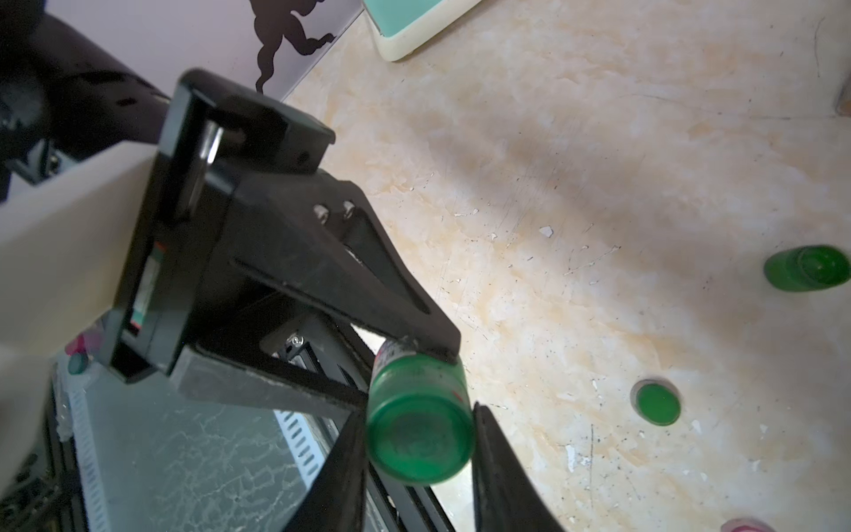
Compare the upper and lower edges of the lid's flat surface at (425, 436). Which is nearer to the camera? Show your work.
Normal (right, down, forward): [0.04, 0.21, -0.98]
Result: The upper edge.

